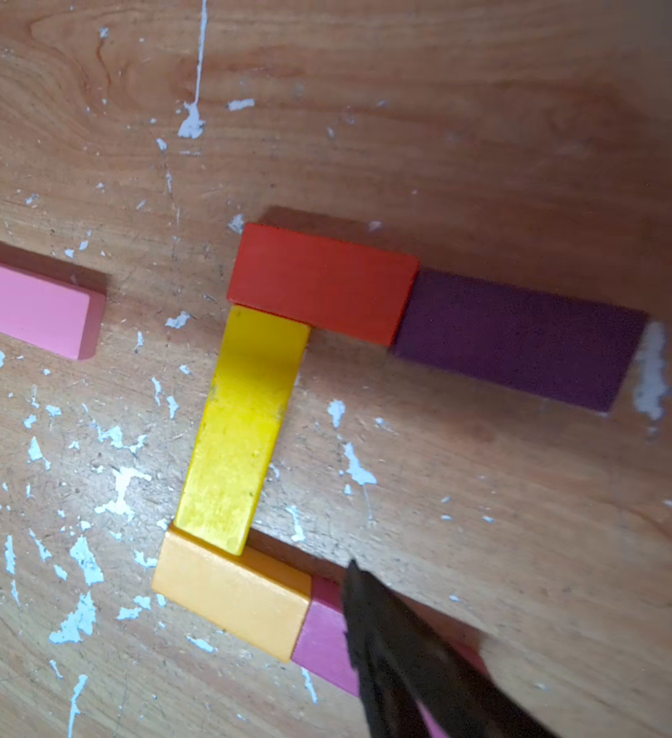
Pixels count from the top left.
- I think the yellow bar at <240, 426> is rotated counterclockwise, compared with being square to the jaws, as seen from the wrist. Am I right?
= no
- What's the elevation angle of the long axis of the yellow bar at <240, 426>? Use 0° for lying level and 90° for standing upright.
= 0 deg
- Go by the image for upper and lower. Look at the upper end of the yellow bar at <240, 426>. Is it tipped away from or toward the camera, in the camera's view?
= toward the camera
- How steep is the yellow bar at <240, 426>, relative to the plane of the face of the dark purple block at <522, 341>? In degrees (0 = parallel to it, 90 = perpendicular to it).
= 2 deg
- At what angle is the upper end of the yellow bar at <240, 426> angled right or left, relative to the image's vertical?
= right by 15 deg
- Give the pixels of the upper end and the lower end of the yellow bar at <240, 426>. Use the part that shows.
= <270, 314> and <209, 544>
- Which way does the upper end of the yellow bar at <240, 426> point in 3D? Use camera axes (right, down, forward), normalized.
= [0.29, -0.95, -0.08]
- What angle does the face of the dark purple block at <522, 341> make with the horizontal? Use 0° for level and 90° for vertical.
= 2 deg
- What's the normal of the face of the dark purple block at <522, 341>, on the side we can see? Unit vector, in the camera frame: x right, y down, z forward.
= [0.05, 0.14, -0.99]
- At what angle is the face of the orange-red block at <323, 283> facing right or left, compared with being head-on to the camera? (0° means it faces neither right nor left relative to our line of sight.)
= right by 1 deg
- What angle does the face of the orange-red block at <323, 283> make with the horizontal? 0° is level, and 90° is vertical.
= 0 deg
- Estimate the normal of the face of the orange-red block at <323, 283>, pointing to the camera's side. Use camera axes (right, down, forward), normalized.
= [0.04, 0.10, -0.99]
